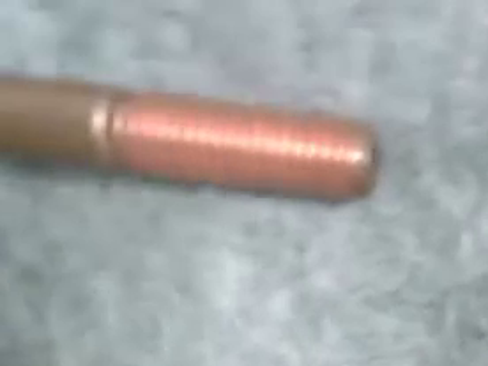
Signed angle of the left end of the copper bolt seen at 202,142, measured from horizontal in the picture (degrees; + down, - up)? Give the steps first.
Ends: left 0,116; right 376,166
Result: -7

